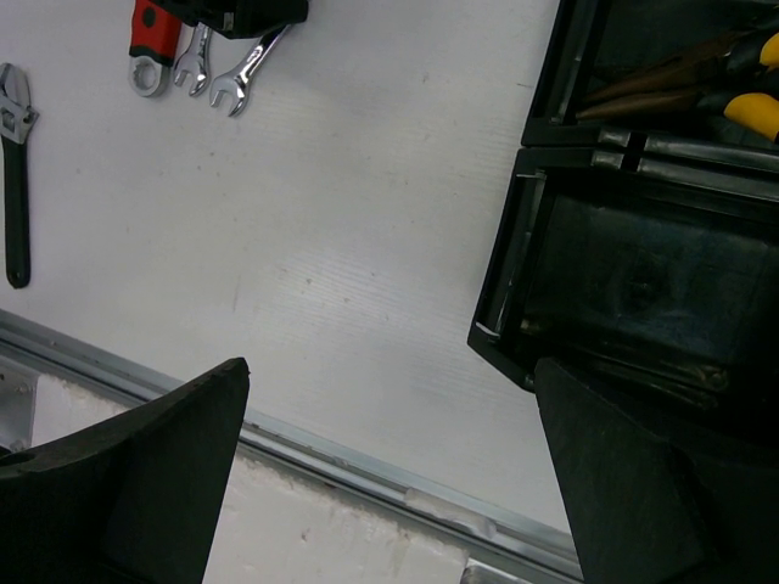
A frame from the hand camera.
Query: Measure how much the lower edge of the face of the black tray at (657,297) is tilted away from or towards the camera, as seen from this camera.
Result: away by 7°
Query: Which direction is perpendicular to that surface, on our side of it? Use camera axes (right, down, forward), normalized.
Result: x=-0.32, y=0.11, z=-0.94
